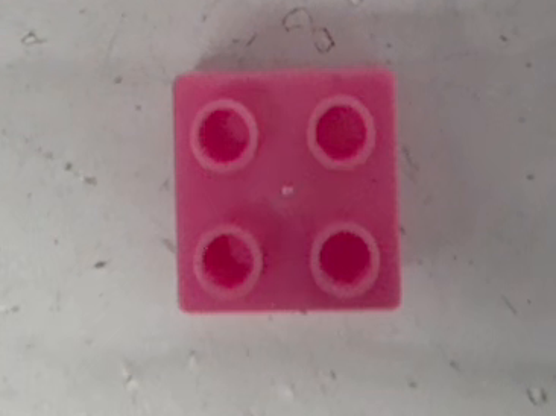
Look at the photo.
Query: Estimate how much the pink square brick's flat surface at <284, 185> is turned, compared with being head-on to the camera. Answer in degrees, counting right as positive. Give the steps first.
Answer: Normal (right, down, forward): (-0.05, 0.16, -0.99)
Result: -2
